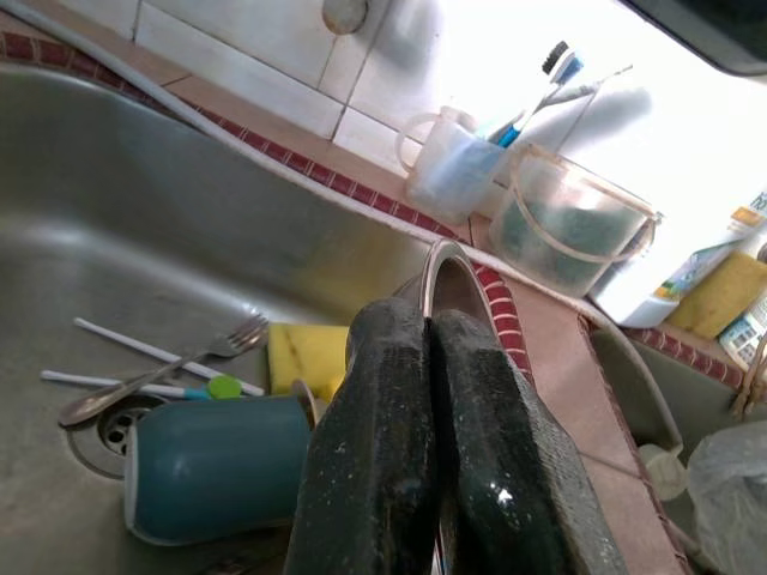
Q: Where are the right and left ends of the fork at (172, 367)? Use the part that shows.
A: (269, 325) and (56, 418)
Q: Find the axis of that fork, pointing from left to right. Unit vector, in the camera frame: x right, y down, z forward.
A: [0.57, -0.26, 0.78]
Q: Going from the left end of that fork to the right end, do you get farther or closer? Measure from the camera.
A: Farther
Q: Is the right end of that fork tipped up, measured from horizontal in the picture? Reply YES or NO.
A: YES
